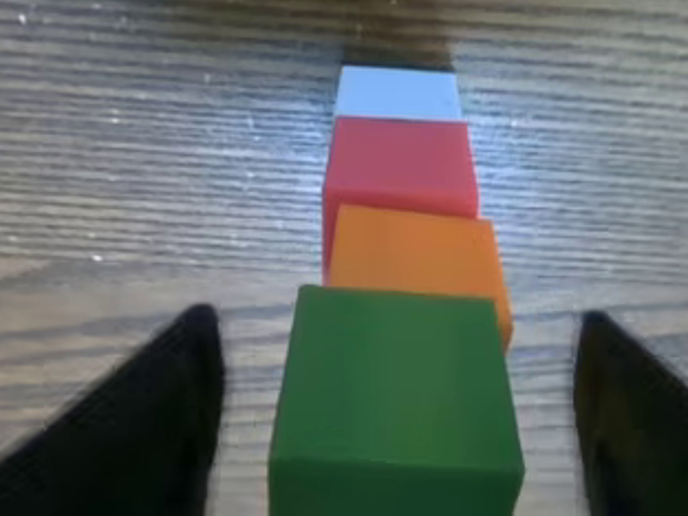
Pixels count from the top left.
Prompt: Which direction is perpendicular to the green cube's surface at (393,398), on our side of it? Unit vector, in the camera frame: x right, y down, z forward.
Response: (0.00, -0.73, -0.68)

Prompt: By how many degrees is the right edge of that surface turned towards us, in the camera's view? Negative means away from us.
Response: -3

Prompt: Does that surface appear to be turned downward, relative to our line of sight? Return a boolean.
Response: false

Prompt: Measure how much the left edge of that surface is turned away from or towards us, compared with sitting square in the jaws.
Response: towards by 2 deg

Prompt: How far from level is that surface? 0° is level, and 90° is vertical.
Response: 83 deg

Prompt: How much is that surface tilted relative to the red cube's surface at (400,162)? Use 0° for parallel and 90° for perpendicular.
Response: 4 deg

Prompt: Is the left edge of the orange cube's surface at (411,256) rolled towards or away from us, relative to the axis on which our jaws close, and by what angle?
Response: towards by 1 deg

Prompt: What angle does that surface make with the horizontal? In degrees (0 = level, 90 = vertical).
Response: 87 deg

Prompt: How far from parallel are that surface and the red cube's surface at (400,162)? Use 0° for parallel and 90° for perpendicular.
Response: 1 deg

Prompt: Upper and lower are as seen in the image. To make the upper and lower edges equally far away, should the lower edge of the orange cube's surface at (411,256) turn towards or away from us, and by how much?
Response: turn it away from us by 51 deg

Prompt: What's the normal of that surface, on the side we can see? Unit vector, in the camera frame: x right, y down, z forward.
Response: (-0.01, -0.77, -0.64)

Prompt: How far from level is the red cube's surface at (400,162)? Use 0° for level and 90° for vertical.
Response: 87 deg

